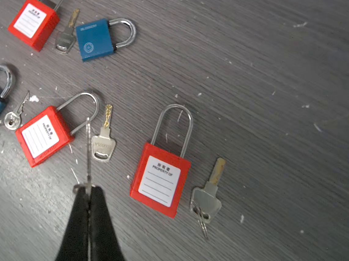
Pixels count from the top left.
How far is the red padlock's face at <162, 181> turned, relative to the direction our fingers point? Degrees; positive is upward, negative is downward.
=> 39
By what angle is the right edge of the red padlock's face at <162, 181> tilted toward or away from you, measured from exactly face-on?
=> 8° away
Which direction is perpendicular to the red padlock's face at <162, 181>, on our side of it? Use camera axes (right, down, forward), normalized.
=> x=0.20, y=0.00, z=-0.98
